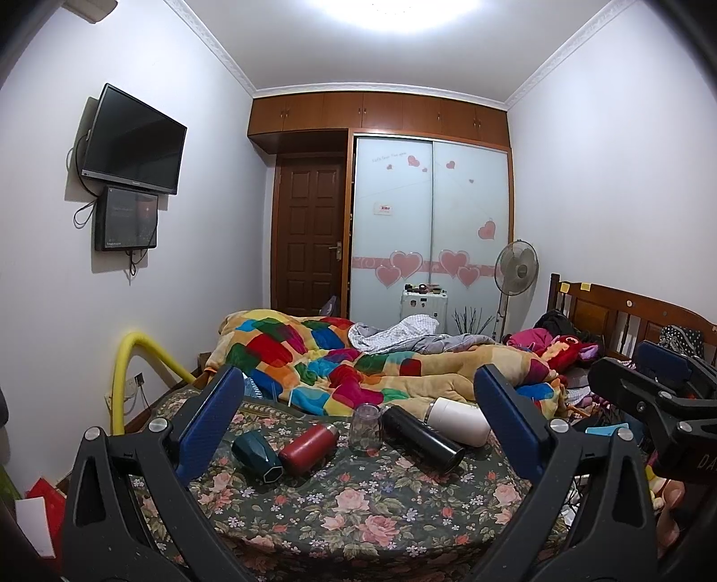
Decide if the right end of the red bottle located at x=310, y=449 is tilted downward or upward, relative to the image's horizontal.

Upward.

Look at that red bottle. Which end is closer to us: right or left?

The left end.

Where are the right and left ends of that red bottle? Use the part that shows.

x=336, y=428 and x=284, y=469

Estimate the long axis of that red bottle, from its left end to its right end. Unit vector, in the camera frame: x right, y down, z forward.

x=0.57, y=-0.22, z=0.79

